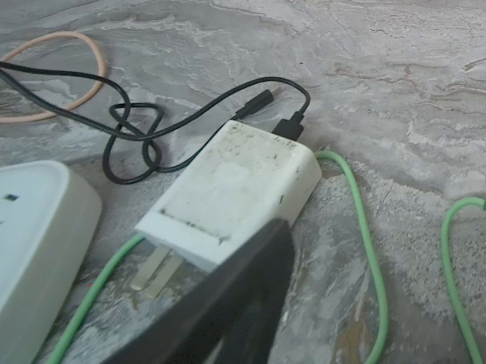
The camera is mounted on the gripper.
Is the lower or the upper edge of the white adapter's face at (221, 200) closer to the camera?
the lower edge
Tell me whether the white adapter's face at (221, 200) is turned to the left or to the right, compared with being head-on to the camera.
to the left
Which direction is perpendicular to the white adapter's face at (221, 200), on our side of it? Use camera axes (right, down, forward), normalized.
(-0.36, -0.49, -0.79)
